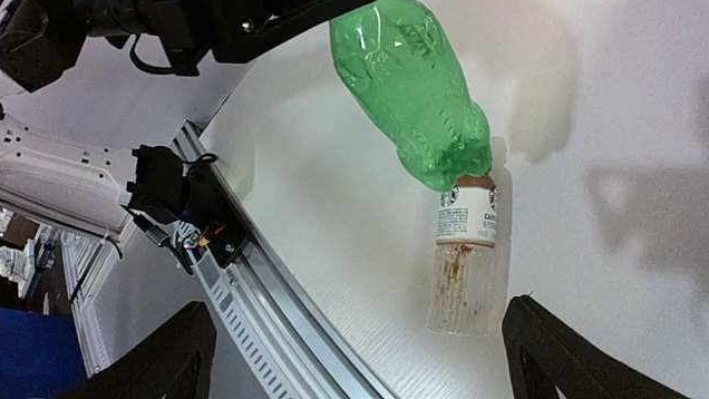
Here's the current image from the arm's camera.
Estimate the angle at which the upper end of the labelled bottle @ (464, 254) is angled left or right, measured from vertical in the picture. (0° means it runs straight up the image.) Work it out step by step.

Ends: upper (469, 174); lower (456, 334)
Result: 5° right

